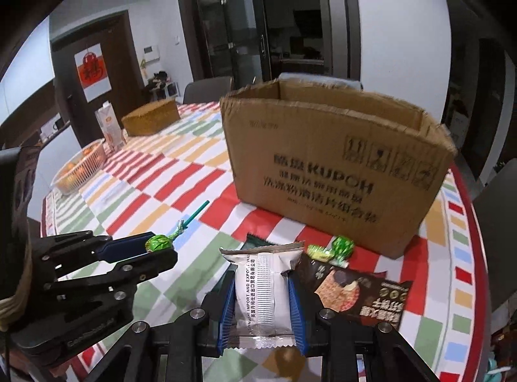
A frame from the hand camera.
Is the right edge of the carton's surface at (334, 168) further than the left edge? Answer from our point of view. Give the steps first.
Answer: Normal (right, down, forward): [-0.54, 0.59, -0.60]
Result: No
